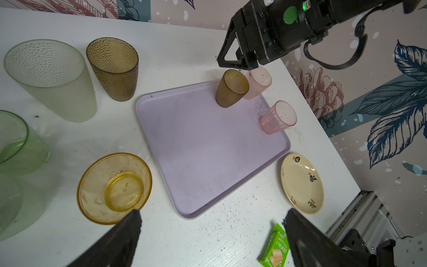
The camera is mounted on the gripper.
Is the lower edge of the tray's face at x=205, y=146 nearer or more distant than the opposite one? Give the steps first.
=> Normal (right, down, forward): x=0.37, y=-0.39, z=-0.84
Result: nearer
